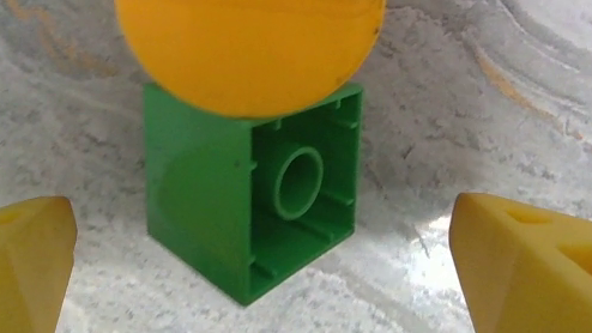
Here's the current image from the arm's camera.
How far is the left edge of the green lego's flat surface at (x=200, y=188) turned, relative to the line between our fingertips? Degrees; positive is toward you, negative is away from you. -46
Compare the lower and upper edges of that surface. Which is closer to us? the upper edge
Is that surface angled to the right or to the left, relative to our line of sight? to the left
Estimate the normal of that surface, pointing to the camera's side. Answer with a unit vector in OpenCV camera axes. (-0.67, 0.25, -0.70)
